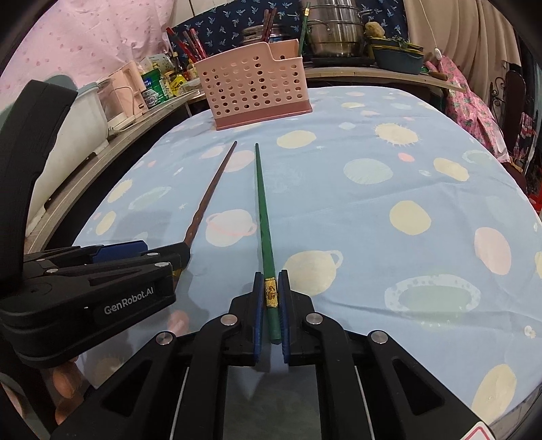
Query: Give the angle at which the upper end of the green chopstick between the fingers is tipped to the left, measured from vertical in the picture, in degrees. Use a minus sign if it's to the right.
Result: 6
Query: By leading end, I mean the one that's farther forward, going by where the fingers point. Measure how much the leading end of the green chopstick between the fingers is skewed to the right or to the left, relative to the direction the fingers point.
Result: 6 degrees left
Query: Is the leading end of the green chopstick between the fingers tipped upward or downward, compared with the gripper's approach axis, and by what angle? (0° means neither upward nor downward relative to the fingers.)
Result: 29 degrees up
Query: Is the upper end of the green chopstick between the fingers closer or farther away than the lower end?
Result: farther away
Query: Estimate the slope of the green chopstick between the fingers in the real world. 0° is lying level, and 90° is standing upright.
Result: 2 degrees
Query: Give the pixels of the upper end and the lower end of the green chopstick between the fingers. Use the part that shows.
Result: (x=256, y=143) and (x=276, y=344)
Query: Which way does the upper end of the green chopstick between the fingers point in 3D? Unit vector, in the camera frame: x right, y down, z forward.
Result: [-0.09, -0.66, 0.74]
